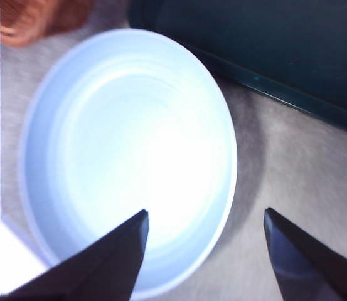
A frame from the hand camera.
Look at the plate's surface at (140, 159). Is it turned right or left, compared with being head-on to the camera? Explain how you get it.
Normal (right, down, forward): (-0.49, -0.03, -0.87)
Result: left
